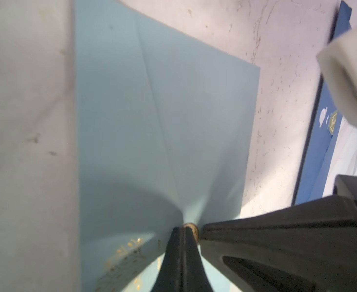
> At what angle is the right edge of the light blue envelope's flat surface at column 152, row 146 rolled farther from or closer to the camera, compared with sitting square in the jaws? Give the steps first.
Normal (right, down, forward): x=0.53, y=0.19, z=-0.83
Line between the fingertips: x=1.00, y=0.00, z=-0.03
Result: farther by 34 degrees
